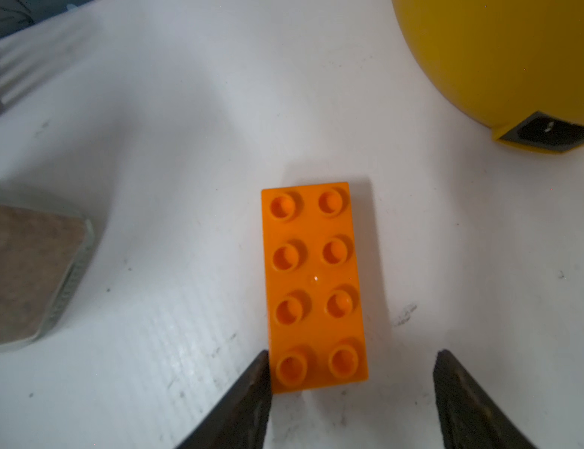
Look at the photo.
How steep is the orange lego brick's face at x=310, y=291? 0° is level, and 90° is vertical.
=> 2 deg.
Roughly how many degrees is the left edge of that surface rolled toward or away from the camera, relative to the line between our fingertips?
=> Toward the camera by 6 deg.
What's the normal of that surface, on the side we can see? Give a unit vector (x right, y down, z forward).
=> x=-0.13, y=-0.11, z=-0.99
